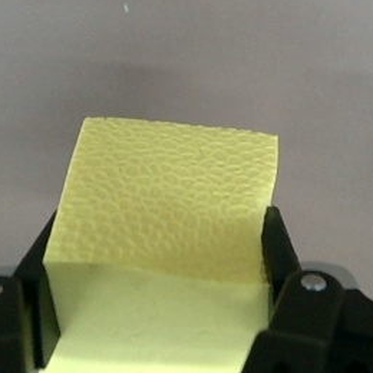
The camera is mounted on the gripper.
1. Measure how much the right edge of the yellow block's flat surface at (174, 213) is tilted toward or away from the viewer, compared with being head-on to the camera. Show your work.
Normal (right, down, forward): [0.07, -0.73, -0.68]
Result: 5° away
